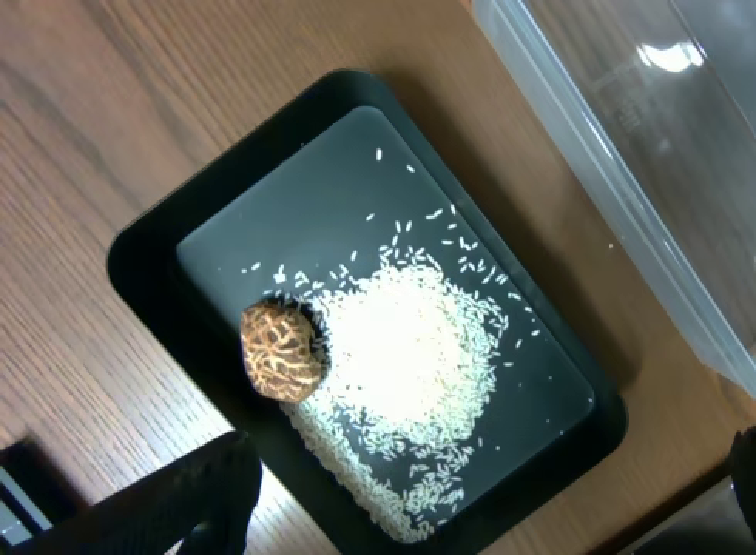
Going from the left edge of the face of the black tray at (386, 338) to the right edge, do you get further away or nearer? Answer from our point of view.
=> nearer
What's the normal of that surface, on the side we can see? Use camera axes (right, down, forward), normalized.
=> (-0.17, 0.07, -0.98)
